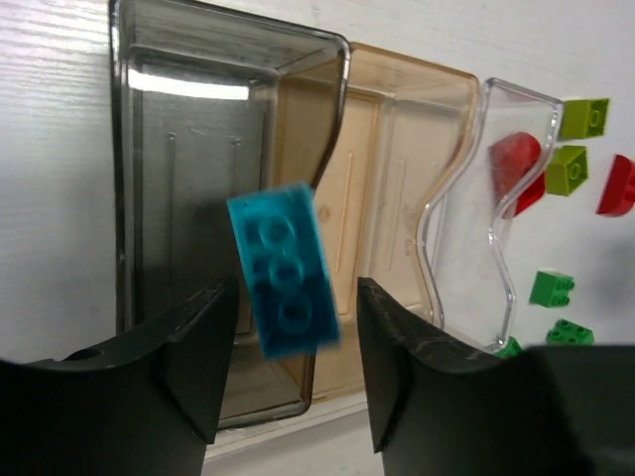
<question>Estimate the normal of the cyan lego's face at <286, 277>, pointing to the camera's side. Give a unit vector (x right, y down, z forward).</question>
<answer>(0.02, 0.04, -1.00)</answer>
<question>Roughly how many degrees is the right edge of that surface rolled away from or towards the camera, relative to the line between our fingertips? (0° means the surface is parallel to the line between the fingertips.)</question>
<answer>1 degree away from the camera.</answer>
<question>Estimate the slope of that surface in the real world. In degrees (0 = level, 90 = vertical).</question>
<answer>32 degrees.</answer>
